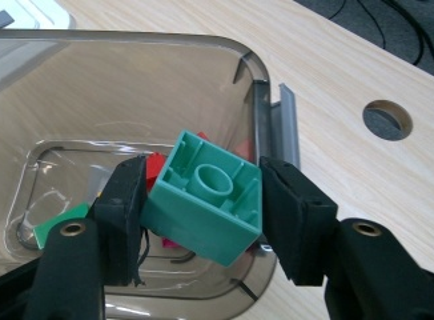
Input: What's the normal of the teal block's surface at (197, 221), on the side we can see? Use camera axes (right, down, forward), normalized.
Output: (-0.18, 0.50, -0.85)
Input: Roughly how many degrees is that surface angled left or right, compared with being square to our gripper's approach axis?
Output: Left by 18 deg
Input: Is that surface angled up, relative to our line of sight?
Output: No
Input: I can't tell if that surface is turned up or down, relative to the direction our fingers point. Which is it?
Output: Down
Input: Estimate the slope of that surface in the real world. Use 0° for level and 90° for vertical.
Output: 56 deg
